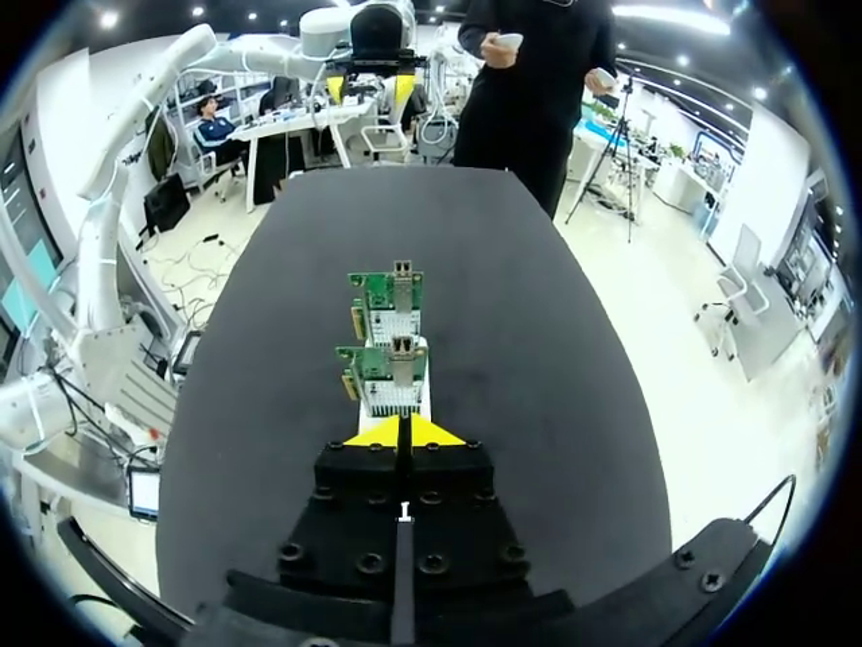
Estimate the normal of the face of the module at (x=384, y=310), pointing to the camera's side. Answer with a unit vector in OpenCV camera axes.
x=0.04, y=0.78, z=-0.62
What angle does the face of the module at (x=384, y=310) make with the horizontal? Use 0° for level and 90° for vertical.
89 deg
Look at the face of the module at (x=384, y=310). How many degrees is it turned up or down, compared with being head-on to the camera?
49 deg down
